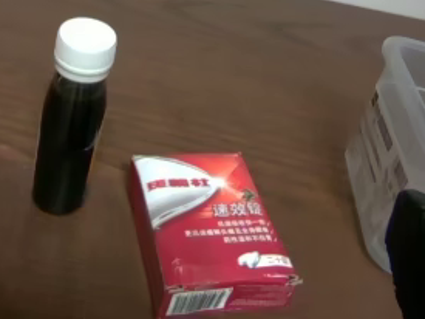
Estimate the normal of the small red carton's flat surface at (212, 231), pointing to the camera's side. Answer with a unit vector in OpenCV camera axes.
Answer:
x=0.23, y=-0.66, z=-0.72
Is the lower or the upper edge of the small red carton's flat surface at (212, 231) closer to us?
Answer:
Lower.
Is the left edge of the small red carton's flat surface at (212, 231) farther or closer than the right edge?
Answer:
Closer.
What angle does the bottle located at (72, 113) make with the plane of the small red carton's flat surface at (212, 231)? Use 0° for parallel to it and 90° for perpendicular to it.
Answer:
84°.
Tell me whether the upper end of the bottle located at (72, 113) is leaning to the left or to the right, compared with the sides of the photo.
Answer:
Right.
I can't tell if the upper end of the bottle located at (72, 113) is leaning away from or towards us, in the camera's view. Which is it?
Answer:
Towards.
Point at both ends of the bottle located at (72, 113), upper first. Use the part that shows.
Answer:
(92, 19) and (52, 213)
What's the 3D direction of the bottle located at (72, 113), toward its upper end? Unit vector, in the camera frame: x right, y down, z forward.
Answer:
x=0.31, y=-0.69, z=-0.65
